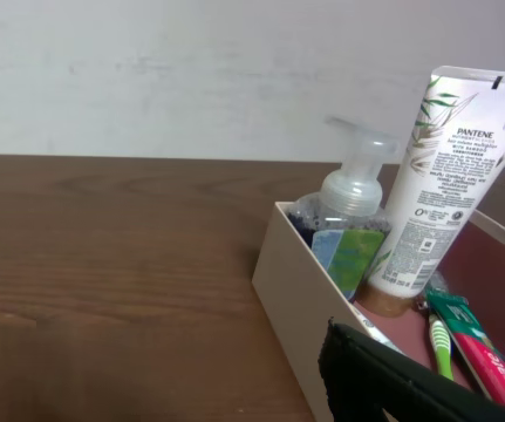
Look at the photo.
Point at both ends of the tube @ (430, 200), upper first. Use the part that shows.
(482, 68) and (385, 315)
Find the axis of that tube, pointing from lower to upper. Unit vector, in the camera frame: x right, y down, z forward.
[0.16, -0.91, -0.39]
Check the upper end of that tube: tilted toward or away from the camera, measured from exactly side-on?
toward the camera
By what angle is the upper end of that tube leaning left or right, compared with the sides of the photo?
right by 22 deg
